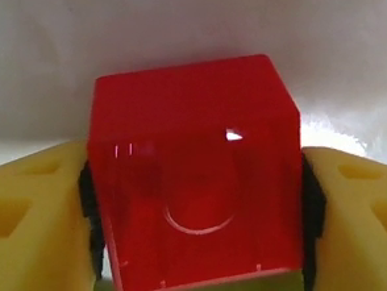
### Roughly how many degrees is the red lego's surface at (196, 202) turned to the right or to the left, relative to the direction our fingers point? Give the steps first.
Normal (right, down, forward): x=0.11, y=0.49, z=-0.86
Fingers: x=0.01, y=-0.69, z=0.72
Result: right by 7°

